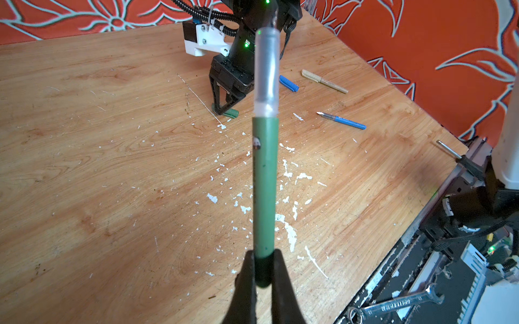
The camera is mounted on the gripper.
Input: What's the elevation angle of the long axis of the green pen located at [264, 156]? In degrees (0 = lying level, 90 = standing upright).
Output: 38 degrees
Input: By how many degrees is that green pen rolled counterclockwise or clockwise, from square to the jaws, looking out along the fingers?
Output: Clockwise by 1 degree
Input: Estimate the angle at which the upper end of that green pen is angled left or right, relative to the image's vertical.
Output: Right by 1 degree
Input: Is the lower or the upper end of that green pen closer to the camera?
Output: The upper end
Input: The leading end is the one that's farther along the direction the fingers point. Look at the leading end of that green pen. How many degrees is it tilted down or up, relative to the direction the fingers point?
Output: Up by 70 degrees
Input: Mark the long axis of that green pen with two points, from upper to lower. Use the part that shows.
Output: [266, 26] and [263, 287]
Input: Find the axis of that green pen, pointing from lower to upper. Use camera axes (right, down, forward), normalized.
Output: [0.01, -0.99, -0.15]
